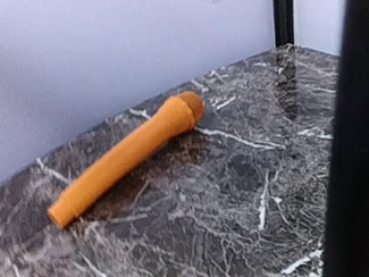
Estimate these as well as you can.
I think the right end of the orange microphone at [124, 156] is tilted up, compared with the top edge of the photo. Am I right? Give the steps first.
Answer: Ends: right [201, 99]; left [52, 219]
Result: Yes
